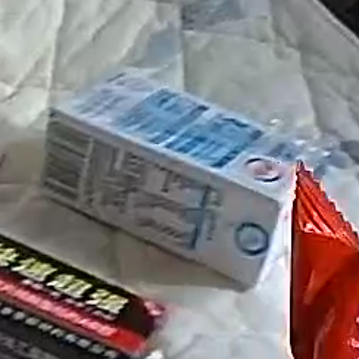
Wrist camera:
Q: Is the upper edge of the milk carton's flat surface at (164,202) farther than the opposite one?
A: no
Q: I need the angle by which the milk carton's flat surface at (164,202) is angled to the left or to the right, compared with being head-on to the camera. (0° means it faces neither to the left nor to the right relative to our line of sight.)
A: left by 27 degrees
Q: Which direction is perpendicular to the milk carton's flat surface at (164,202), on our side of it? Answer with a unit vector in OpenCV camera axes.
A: x=-0.41, y=0.34, z=-0.85
